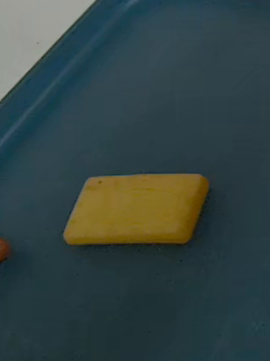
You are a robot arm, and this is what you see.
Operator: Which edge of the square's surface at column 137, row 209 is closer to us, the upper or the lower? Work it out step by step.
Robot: Normal (right, down, forward): x=-0.48, y=-0.52, z=-0.71
Result: The lower edge
